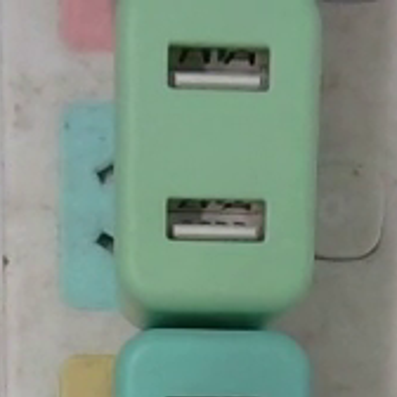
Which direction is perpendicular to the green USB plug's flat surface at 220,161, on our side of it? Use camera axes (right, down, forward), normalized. [0.02, -0.20, -0.98]
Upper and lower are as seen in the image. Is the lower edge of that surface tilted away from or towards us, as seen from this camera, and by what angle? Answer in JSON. {"direction": "towards", "degrees": 14}
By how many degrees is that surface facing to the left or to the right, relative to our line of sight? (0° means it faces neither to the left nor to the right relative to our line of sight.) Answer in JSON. {"direction": "right", "degrees": 2}
